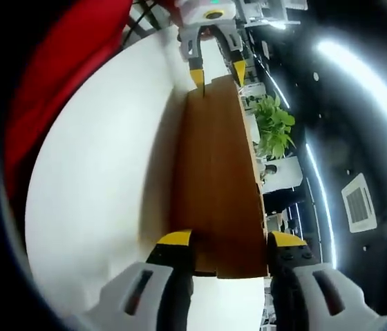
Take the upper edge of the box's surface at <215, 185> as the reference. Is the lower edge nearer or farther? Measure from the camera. Nearer
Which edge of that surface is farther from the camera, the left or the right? Left
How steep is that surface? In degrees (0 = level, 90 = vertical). 85 degrees
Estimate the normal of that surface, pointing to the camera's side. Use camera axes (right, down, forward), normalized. (-0.56, -0.43, -0.71)
